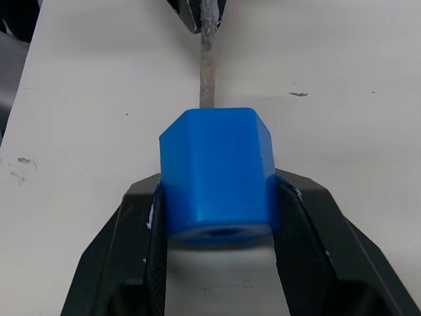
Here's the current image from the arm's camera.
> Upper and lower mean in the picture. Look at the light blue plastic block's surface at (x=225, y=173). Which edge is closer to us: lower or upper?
lower
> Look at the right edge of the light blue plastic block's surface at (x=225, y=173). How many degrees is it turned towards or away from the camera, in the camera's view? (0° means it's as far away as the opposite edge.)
away by 9 deg
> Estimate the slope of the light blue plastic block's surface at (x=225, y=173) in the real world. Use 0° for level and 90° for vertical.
5 deg
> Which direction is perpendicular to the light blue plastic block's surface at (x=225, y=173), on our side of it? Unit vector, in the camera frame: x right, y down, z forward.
x=0.11, y=-0.36, z=-0.93
